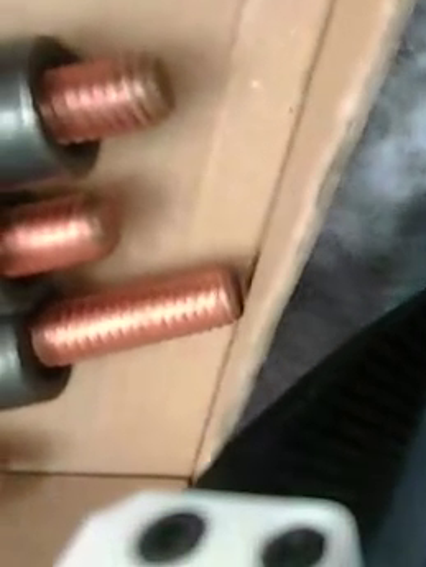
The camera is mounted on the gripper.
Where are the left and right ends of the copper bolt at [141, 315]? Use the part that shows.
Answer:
[31, 342] and [241, 291]
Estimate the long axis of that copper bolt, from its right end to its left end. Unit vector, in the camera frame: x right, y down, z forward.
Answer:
x=-0.96, y=0.22, z=0.19
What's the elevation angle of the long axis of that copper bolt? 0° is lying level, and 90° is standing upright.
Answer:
5°
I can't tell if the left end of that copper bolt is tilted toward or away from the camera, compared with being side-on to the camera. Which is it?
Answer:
away
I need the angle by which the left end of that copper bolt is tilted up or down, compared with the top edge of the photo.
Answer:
14° down
